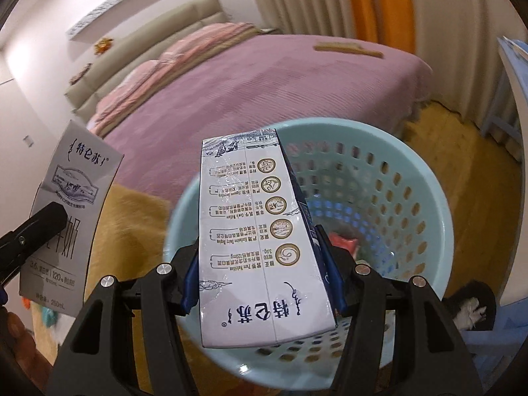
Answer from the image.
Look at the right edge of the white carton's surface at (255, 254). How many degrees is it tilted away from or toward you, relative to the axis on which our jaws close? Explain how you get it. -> Normal (right, down, forward): [-0.07, -0.56, -0.83]
Line between the fingertips: [1.00, 0.00, 0.00]
Result: toward by 4 degrees
